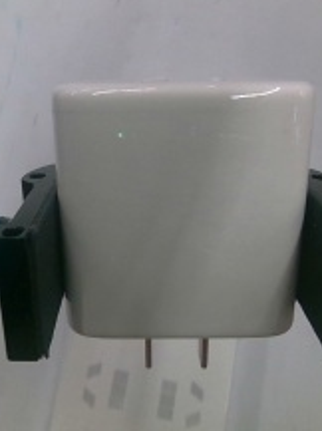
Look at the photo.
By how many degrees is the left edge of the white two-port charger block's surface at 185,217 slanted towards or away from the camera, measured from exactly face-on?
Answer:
Towards by 5°.
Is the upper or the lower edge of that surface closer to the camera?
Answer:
Upper.
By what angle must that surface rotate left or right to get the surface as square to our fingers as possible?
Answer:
Turn it right by 2°.
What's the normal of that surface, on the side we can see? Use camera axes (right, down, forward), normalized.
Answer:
x=0.02, y=0.33, z=-0.94
